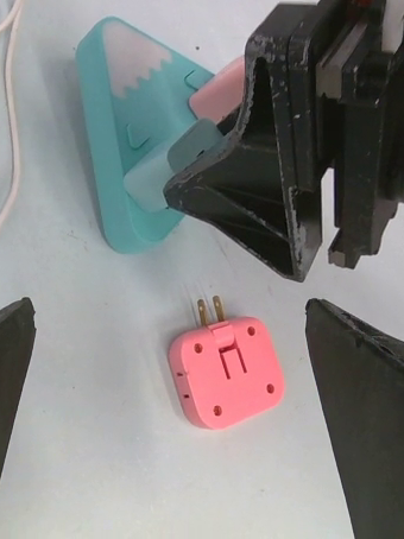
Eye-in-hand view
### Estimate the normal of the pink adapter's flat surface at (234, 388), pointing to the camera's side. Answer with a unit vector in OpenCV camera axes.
(0.50, -0.30, -0.81)

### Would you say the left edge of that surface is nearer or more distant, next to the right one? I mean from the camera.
Nearer.

